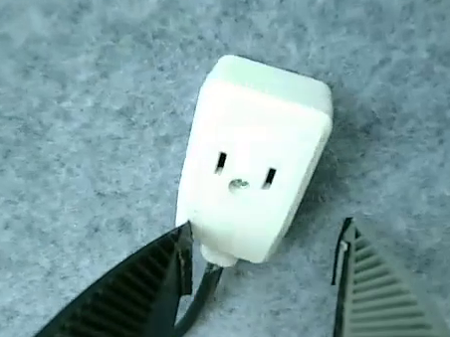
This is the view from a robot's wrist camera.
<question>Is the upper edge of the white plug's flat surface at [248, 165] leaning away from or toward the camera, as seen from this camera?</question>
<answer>toward</answer>
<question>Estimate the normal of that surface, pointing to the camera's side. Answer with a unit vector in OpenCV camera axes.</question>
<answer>x=-0.14, y=0.58, z=-0.81</answer>
